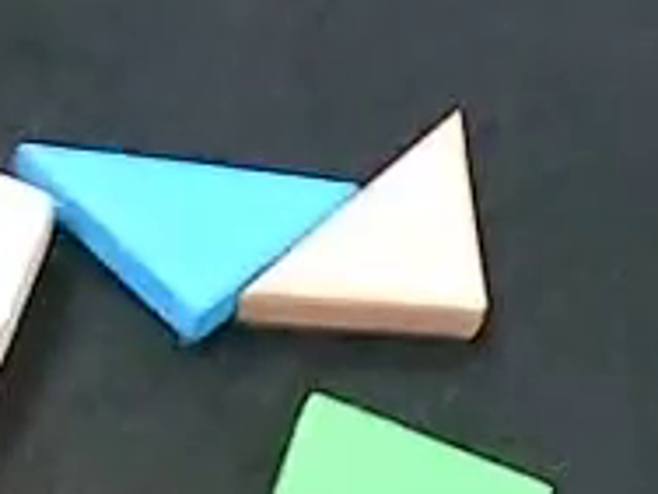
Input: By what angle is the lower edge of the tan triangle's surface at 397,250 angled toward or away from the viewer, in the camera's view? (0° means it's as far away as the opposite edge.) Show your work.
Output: Normal (right, down, forward): x=0.20, y=-0.53, z=-0.83
Result: Toward the viewer by 33 deg.
